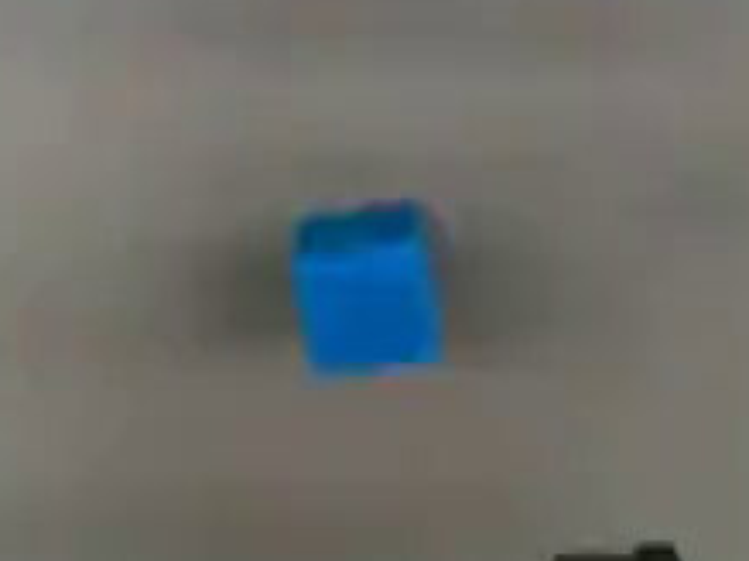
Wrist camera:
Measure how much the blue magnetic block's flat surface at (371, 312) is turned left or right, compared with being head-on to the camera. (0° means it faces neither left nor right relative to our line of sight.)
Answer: Right by 1°.
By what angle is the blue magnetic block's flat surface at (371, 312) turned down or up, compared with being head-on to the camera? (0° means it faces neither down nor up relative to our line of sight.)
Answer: Down by 22°.
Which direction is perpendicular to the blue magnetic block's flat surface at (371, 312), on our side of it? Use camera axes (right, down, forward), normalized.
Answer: x=0.02, y=0.36, z=-0.93
